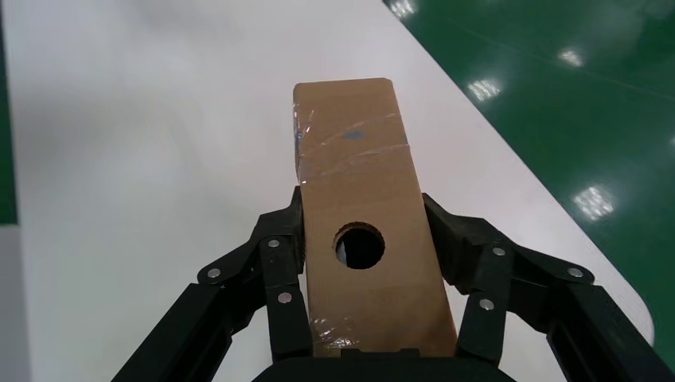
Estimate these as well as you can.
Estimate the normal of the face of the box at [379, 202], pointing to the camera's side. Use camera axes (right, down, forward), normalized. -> x=0.00, y=-0.49, z=-0.87
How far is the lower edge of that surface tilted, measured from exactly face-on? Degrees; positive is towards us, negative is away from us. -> 28
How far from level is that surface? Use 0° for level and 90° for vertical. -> 2 deg
